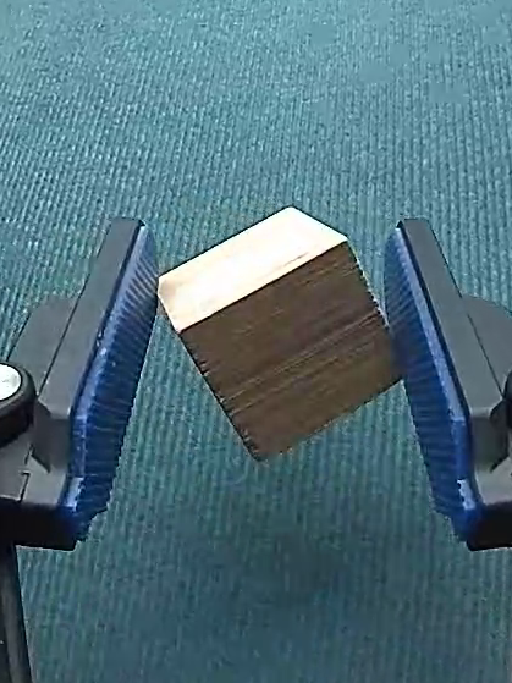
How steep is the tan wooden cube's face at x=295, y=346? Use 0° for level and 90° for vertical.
51°

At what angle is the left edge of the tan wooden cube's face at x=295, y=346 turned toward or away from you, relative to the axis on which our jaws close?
14° toward me

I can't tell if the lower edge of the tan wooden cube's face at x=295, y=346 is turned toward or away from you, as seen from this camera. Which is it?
away from me

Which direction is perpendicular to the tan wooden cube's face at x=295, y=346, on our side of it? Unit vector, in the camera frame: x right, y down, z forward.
(0.21, 0.44, -0.87)

